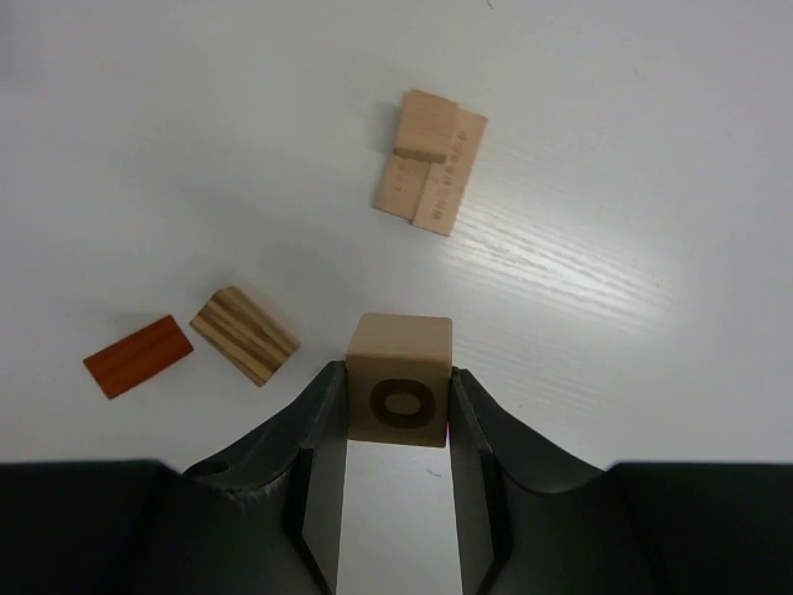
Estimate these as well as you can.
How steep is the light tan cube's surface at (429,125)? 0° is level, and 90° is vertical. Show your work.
Normal (right, down, forward): x=-0.04, y=0.14, z=-0.99
Up: x=-0.05, y=0.13, z=-0.99
Result: 1°.
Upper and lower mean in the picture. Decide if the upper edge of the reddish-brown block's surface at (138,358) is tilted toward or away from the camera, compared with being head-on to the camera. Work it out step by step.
Normal (right, down, forward): x=0.54, y=-0.25, z=-0.81
Result: Away.
